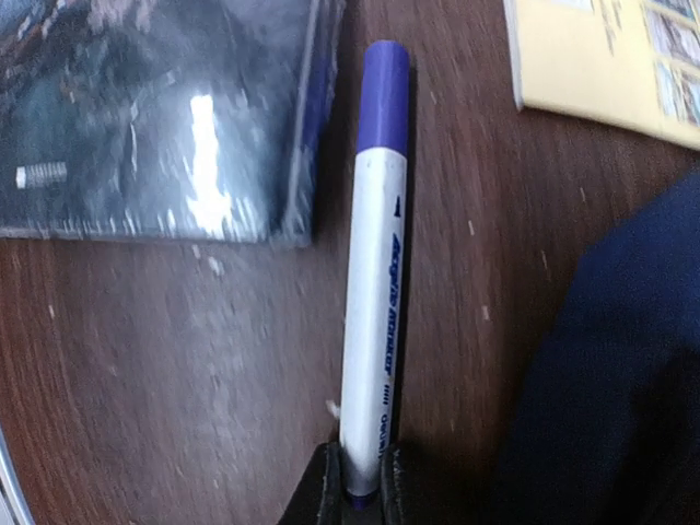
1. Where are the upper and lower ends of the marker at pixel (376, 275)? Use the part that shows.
(387, 41) and (358, 508)
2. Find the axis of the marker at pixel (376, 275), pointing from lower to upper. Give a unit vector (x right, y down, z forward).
(0.06, -1.00, 0.00)
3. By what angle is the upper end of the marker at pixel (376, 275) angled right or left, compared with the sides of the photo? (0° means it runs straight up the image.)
4° right
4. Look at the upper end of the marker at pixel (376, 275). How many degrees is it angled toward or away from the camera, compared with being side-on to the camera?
2° toward
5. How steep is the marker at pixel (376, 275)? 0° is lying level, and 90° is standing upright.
1°
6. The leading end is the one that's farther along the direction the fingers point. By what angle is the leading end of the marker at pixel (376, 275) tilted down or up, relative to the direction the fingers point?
66° up
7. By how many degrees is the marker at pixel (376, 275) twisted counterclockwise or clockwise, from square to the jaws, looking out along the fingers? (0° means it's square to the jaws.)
5° clockwise
